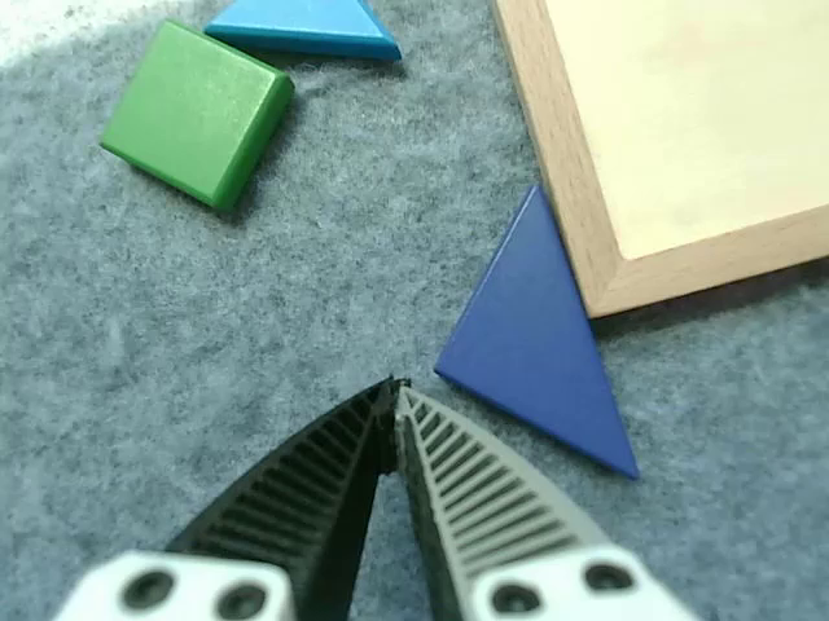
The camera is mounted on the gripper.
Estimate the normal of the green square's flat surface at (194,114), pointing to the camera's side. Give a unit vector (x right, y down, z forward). [-0.14, -0.04, -0.99]
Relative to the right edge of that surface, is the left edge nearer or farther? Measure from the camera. farther
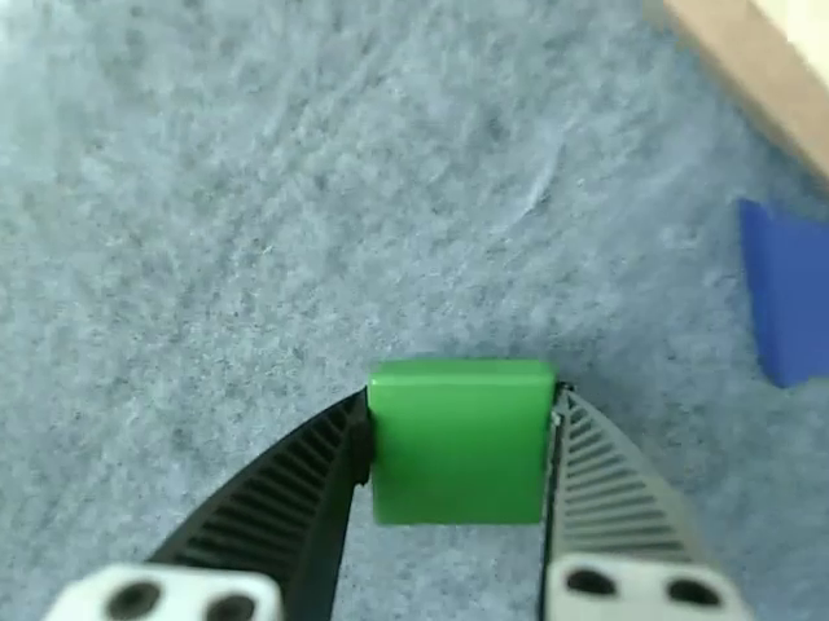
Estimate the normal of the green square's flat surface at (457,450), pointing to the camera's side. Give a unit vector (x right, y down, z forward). [-0.02, 0.37, -0.93]
